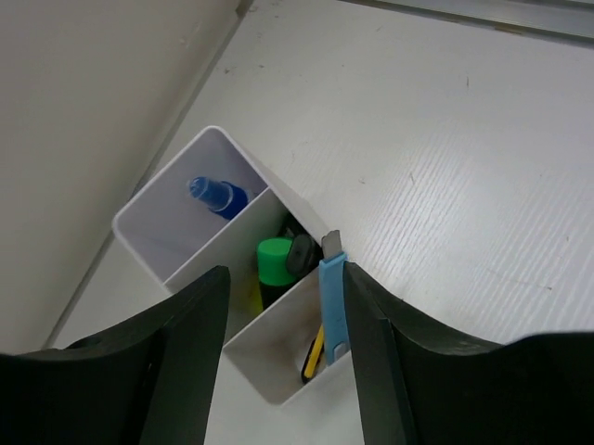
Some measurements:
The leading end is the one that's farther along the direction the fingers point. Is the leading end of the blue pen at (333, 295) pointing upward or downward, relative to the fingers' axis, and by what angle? Upward by 73°.
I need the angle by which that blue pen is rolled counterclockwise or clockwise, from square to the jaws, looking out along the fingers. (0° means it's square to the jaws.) Counterclockwise by 6°.
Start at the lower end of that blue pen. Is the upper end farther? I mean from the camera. No.
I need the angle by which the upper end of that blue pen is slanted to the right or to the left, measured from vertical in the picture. To the left by 5°.
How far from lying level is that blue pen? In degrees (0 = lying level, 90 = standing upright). 46°.
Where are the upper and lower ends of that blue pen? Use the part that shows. (328, 230) and (338, 363)
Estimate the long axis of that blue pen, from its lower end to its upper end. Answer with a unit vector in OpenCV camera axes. x=-0.11, y=-0.84, z=-0.53
